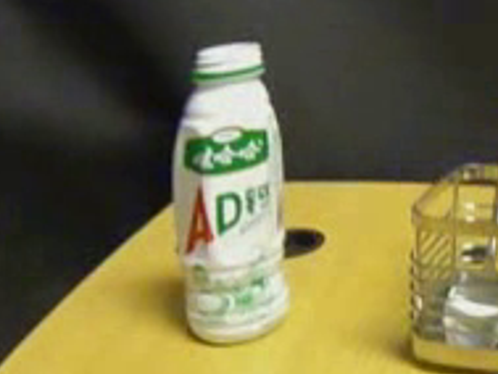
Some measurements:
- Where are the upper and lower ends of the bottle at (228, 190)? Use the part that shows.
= (235, 42) and (235, 340)
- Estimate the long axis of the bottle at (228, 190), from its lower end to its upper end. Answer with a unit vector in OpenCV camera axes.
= (-0.06, -0.99, -0.16)
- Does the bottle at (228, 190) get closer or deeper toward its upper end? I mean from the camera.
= closer
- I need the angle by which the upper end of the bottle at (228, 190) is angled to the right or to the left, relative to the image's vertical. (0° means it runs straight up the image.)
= 0 deg
